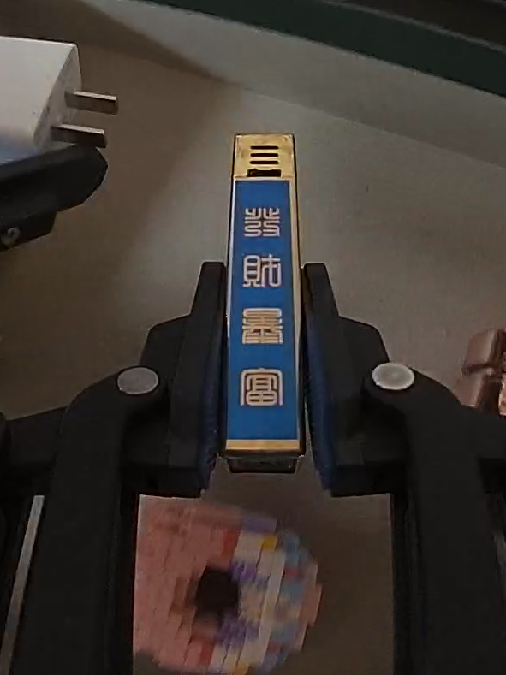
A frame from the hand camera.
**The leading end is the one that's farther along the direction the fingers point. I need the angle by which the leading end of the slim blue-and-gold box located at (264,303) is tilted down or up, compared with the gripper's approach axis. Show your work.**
Ends: upper (263,133); lower (265,471)
Axis, lower to upper (right, down, forward): (0.01, -0.87, 0.49)
Fingers: (0.01, -0.58, 0.82)
Result: Up by 25°

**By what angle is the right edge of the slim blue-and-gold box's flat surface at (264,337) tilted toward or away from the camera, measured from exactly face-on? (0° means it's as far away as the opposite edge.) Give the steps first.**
Normal (right, down, forward): (0.00, -0.49, -0.87)
Result: Away from the camera by 1°

